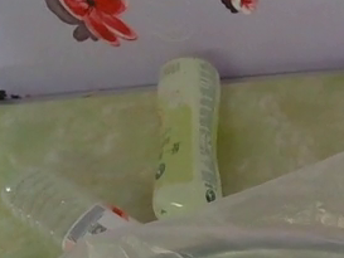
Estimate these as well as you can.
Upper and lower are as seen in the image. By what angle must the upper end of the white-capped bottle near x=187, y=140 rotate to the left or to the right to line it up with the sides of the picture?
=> turn it 2 deg to the left
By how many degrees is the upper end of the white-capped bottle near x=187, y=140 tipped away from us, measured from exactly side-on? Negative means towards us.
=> 37
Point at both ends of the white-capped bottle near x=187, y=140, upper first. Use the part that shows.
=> x=190, y=57 and x=185, y=219
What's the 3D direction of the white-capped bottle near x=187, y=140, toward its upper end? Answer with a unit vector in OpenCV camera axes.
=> x=0.06, y=-0.79, z=0.61
